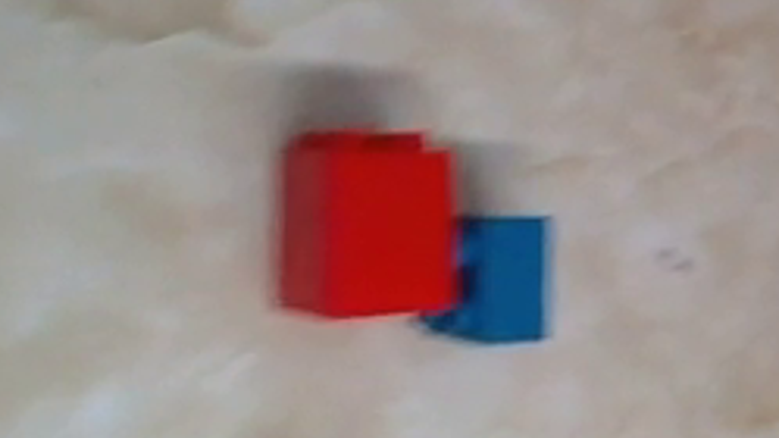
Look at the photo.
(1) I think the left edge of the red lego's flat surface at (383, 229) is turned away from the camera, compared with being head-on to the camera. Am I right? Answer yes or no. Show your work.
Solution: Normal (right, down, forward): x=0.44, y=0.05, z=-0.90
Result: no
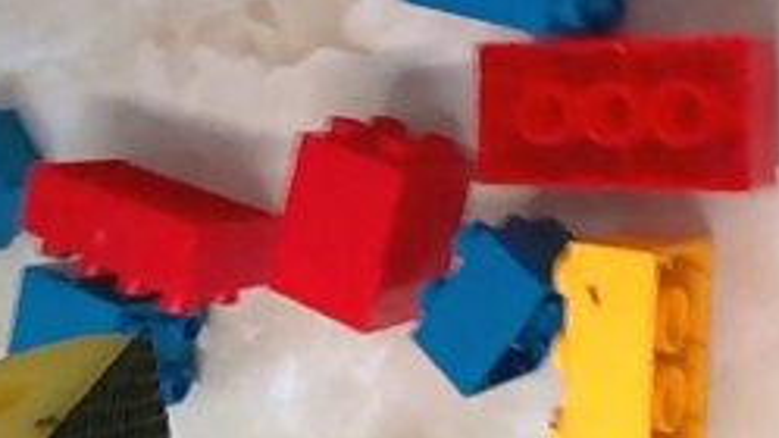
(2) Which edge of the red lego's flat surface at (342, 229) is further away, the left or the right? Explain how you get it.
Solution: Normal (right, down, forward): x=-0.58, y=0.07, z=-0.81
Result: left
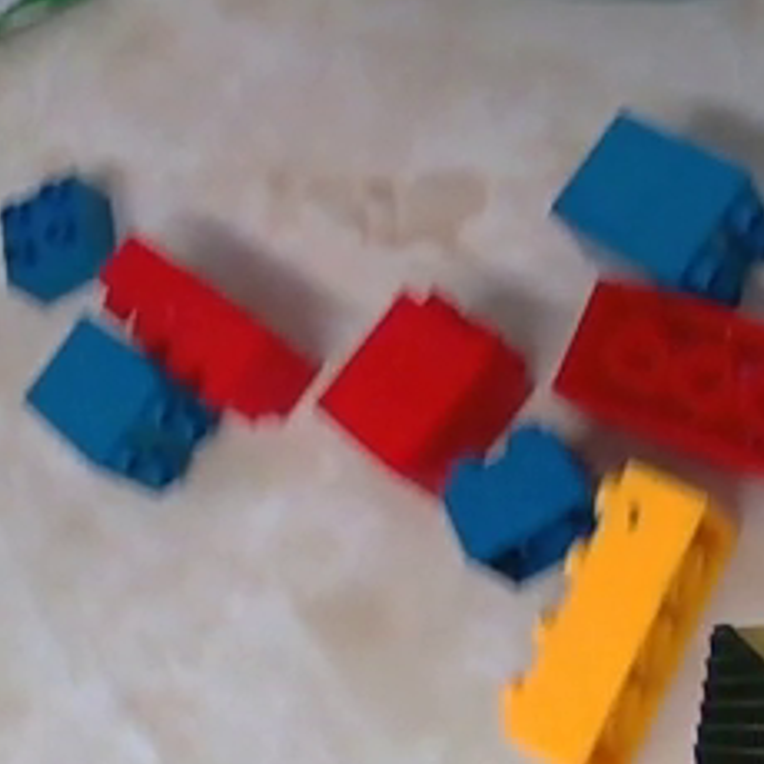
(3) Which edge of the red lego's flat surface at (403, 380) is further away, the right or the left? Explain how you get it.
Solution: Normal (right, down, forward): x=-0.42, y=-0.31, z=-0.85
Result: left
